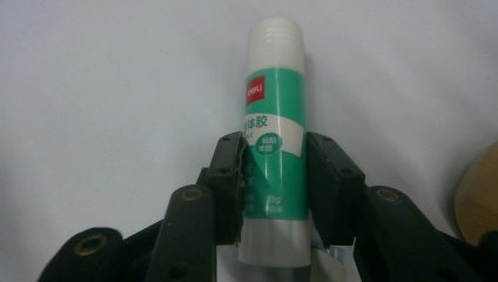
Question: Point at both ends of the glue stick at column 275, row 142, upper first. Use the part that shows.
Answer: column 273, row 18 and column 276, row 266

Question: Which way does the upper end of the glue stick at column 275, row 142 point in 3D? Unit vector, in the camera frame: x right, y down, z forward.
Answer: (0.01, -0.97, 0.25)

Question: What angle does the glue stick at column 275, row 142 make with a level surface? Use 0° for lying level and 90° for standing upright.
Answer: 4°

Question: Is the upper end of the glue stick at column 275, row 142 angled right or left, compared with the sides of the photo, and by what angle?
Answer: 1° left

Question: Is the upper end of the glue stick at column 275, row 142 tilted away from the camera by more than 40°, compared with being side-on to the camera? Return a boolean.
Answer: false

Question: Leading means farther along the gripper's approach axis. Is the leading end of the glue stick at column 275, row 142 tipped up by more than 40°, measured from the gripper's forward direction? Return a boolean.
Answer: true

